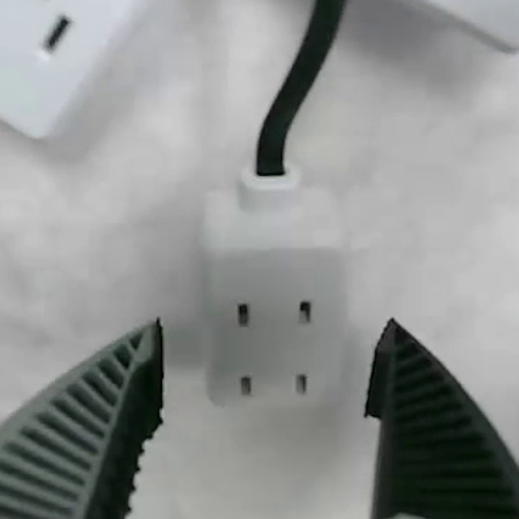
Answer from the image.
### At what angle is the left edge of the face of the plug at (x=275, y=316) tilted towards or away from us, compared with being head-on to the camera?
Towards by 5 deg

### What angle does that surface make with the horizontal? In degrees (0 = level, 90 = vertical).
13 deg

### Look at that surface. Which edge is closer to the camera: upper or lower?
Upper

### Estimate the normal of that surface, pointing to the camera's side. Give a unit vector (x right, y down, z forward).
(0.05, 0.44, -0.90)

